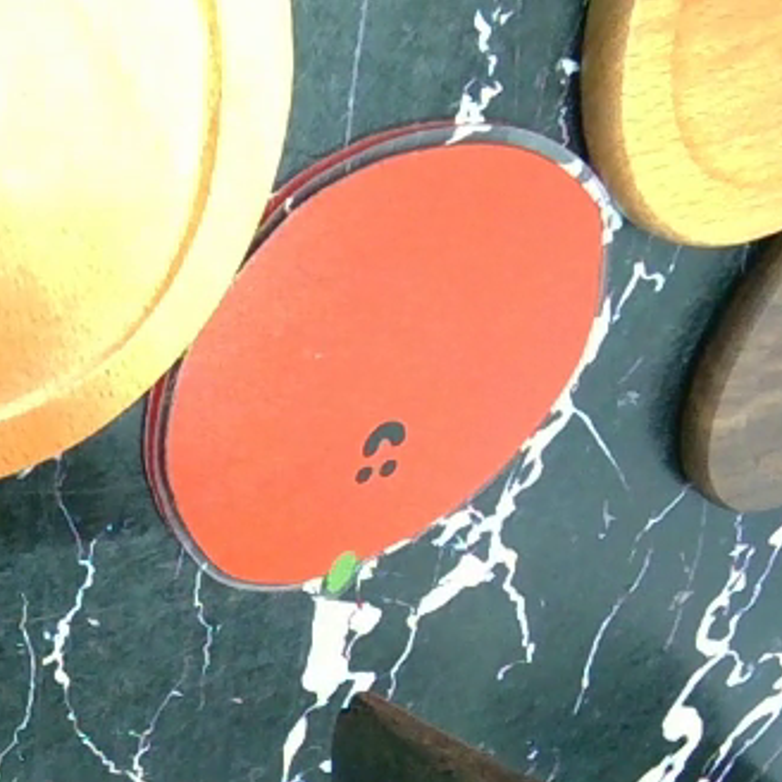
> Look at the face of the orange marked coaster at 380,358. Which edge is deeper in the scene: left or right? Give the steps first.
Normal (right, down, forward): x=0.61, y=0.45, z=-0.65
Result: the right edge
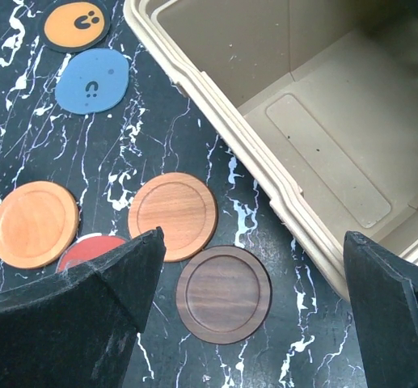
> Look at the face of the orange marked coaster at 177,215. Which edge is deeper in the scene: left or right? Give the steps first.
Normal (right, down, forward): x=-0.23, y=-0.28, z=-0.93
Result: the left edge
